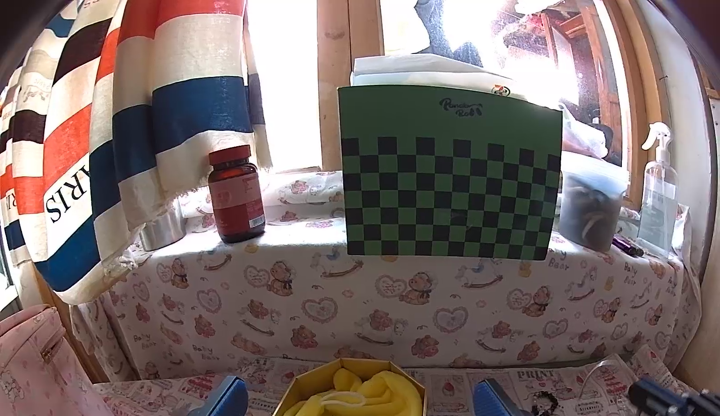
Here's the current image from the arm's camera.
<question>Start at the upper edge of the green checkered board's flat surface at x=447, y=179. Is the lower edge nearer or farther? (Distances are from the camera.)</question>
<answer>Farther</answer>
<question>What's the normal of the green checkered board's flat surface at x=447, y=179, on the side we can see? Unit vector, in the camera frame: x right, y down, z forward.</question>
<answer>[-0.09, 0.24, -0.97]</answer>
